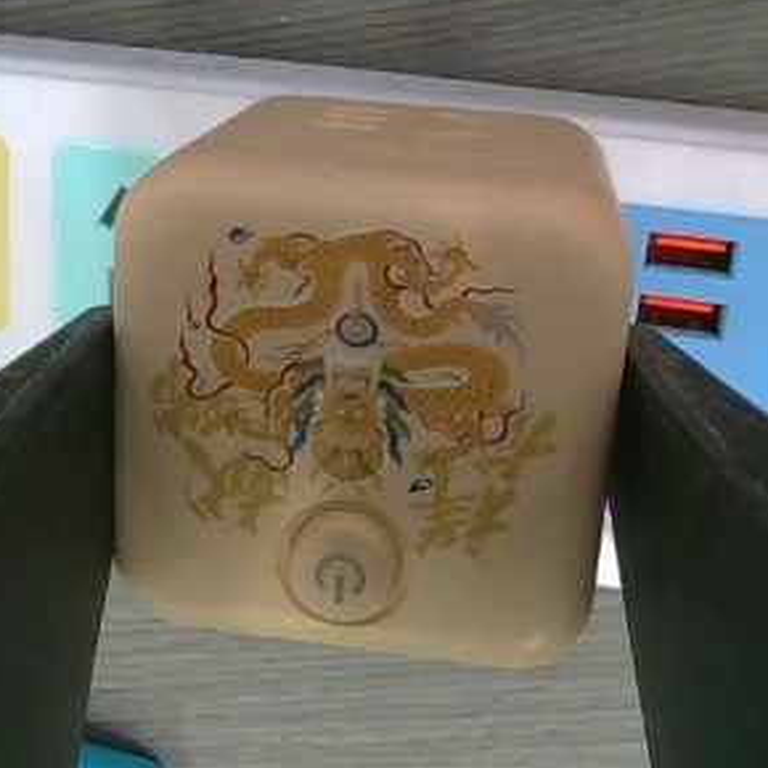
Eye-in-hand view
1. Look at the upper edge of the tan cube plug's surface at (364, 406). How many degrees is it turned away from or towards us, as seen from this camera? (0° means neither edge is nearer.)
Towards us by 20 degrees.
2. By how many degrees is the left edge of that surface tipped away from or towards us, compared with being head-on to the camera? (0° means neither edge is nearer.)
Away from us by 8 degrees.
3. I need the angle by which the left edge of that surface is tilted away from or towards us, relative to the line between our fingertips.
Away from us by 6 degrees.
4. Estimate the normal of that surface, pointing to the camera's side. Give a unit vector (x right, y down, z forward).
(-0.12, 0.32, -0.94)
